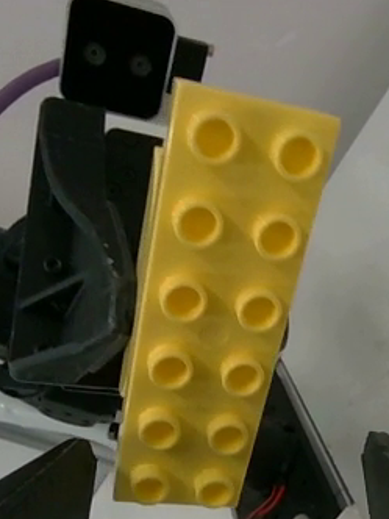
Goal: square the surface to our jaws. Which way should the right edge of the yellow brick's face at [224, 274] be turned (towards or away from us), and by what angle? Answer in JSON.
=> {"turn": "towards", "degrees": 7}
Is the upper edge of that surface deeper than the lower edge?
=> nope
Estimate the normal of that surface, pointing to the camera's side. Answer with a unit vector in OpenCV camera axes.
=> x=0.04, y=0.32, z=-0.95
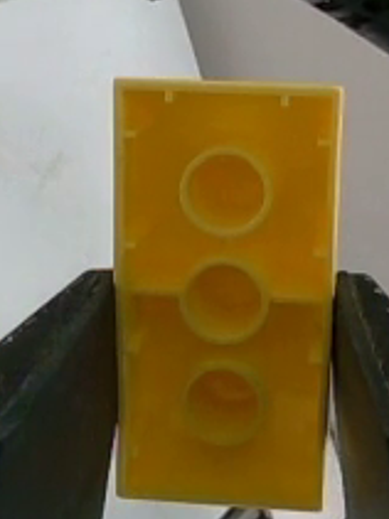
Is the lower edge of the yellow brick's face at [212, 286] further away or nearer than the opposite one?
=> further away
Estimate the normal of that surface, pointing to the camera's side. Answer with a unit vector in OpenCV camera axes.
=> x=-0.13, y=0.21, z=-0.97
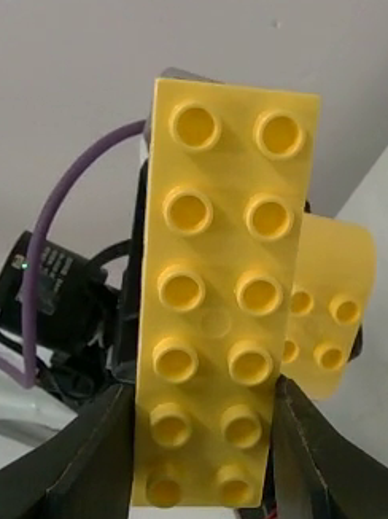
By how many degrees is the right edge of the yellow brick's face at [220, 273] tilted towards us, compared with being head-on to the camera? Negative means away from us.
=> -4
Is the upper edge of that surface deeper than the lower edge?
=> nope
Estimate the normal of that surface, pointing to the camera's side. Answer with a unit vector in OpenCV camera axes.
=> x=0.03, y=0.22, z=-0.97
